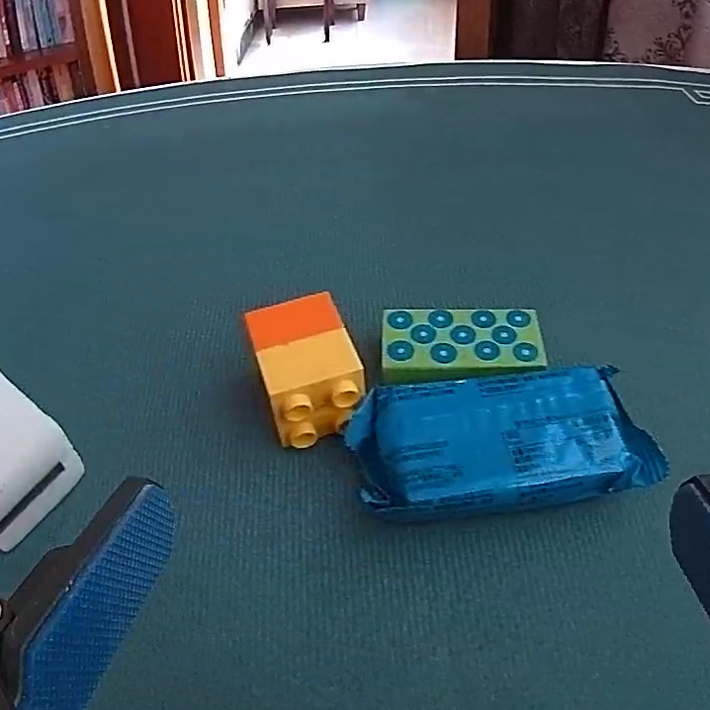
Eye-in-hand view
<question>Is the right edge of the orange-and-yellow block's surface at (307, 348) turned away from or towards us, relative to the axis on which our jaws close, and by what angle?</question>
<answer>Away by 2°</answer>
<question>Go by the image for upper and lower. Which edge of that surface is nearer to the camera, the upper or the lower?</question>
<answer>Lower</answer>
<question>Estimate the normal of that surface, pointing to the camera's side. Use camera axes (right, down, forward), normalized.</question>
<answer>[-0.04, -0.63, -0.77]</answer>
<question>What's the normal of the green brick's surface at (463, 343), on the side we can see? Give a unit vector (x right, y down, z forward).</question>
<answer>[-0.05, -0.65, -0.76]</answer>
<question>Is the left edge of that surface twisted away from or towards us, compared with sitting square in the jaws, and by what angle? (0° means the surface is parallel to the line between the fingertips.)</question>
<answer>Towards by 1°</answer>
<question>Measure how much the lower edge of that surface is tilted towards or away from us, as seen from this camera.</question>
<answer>Towards by 42°</answer>
